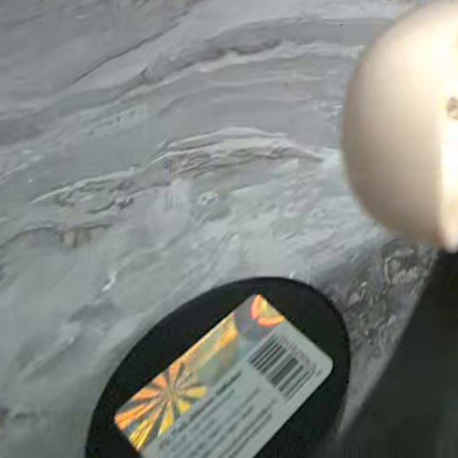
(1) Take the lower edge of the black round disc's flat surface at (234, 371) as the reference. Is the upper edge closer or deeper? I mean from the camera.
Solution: Deeper.
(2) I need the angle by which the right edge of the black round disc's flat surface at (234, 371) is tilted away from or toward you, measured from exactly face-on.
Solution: Toward by 7°.
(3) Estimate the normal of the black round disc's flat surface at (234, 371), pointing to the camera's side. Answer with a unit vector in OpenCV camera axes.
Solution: (-0.09, -0.70, -0.71)
